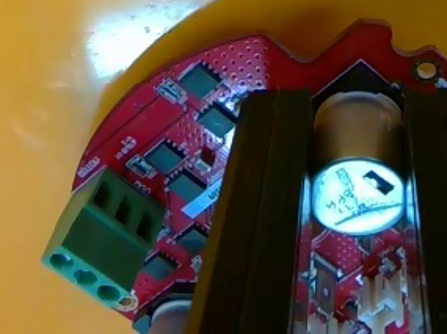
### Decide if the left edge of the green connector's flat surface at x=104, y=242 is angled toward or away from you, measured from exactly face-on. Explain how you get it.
Normal (right, down, forward): (0.57, -0.01, -0.82)
Result: Toward

